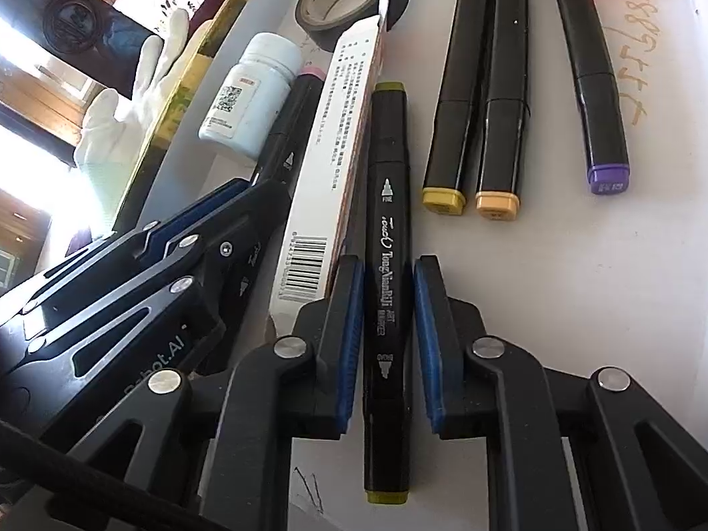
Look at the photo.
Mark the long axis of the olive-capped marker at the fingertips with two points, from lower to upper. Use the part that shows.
<387, 505> and <388, 82>
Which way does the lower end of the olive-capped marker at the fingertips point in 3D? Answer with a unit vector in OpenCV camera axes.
x=-0.03, y=0.96, z=-0.29
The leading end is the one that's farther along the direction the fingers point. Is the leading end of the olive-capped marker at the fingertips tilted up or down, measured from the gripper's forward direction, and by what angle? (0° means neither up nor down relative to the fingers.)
Up by 45 degrees.
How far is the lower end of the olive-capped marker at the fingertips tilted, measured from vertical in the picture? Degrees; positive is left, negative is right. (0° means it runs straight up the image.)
0
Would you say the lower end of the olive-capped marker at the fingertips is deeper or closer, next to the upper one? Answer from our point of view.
Closer.
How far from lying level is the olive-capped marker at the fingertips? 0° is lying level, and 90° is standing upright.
3 degrees.
